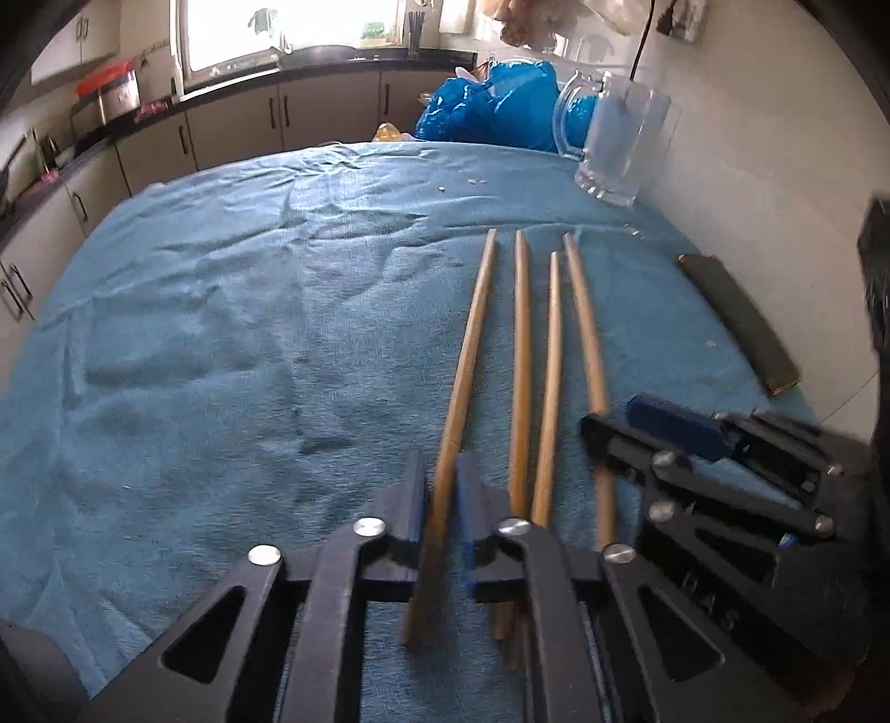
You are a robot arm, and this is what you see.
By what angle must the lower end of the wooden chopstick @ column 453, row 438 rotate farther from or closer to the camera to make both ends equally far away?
turn it farther from the camera by 37°
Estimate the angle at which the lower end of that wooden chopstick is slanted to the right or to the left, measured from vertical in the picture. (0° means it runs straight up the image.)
to the left by 11°
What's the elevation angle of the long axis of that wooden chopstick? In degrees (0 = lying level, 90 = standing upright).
1°
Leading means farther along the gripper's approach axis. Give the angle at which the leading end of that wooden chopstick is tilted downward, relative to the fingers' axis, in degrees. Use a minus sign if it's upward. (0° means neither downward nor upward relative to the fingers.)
-40
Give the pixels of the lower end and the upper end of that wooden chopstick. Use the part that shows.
column 410, row 644 and column 490, row 228
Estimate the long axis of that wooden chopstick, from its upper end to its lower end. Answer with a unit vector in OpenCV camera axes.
[-0.18, 0.79, -0.59]
